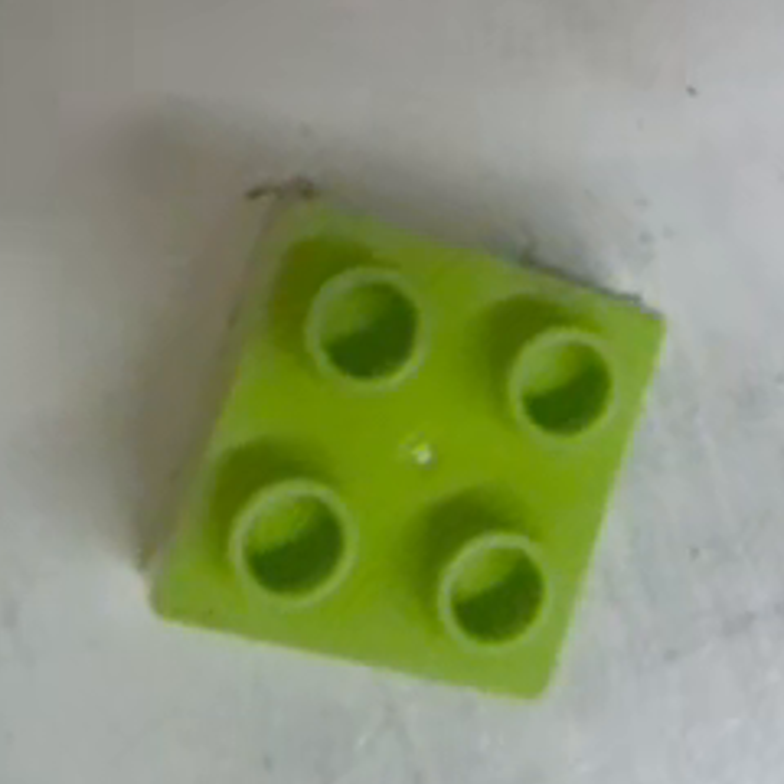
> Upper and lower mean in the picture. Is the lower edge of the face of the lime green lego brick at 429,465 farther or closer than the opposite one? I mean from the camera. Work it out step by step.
Normal (right, down, forward): x=0.13, y=0.11, z=-0.98
Result: farther
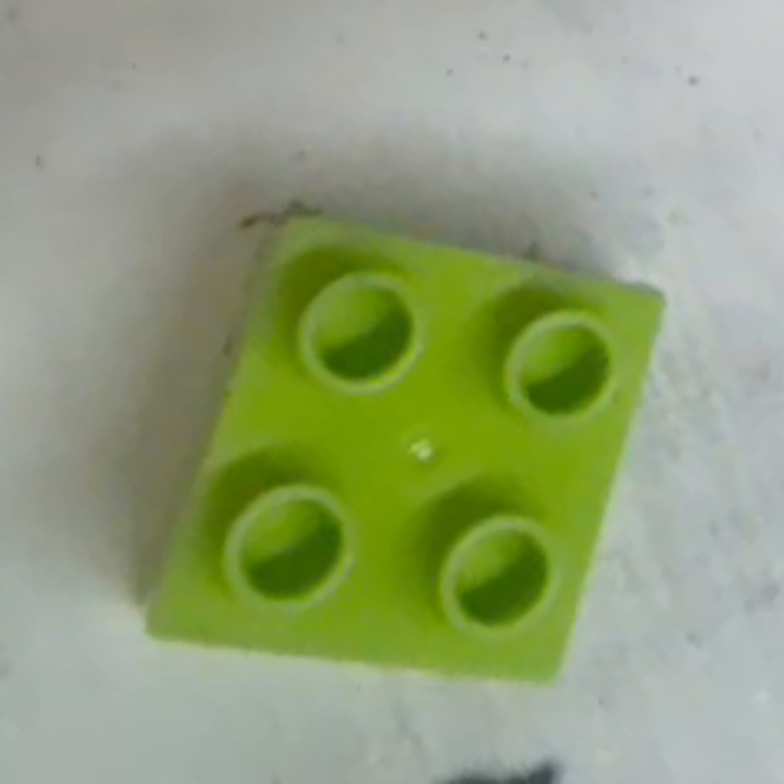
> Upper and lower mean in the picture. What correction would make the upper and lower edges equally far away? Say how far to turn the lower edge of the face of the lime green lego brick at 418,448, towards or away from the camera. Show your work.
Normal (right, down, forward): x=0.09, y=0.06, z=-0.99
Result: turn it towards the camera by 5°
